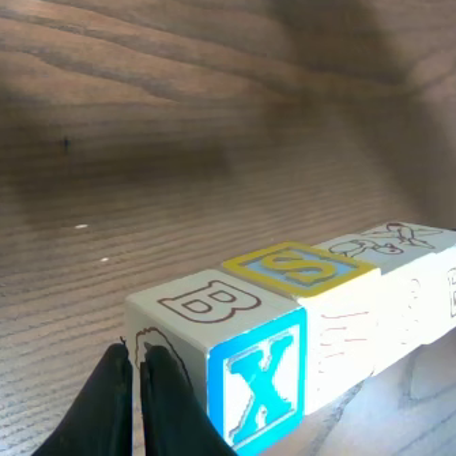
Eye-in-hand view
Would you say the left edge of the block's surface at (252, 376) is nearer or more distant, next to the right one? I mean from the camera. nearer
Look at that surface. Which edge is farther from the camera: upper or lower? lower
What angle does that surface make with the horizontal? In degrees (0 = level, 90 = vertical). 12 deg
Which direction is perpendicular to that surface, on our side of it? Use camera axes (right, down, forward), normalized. x=0.69, y=0.17, z=-0.71
